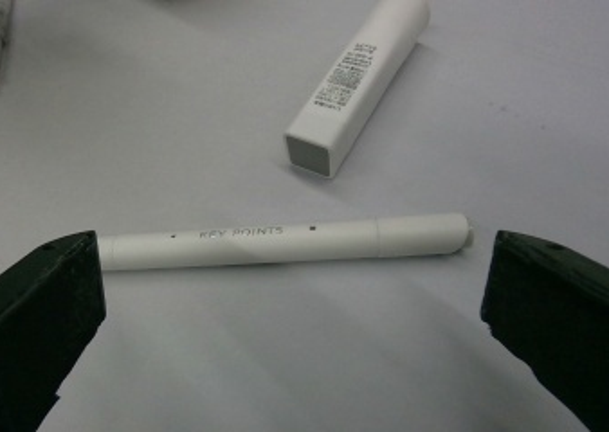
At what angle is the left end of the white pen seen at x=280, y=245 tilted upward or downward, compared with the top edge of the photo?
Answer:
down by 3°
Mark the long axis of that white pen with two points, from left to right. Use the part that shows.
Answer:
x=98, y=255 and x=471, y=234
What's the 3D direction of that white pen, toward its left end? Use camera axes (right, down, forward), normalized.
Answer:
[-1.00, 0.07, 0.06]
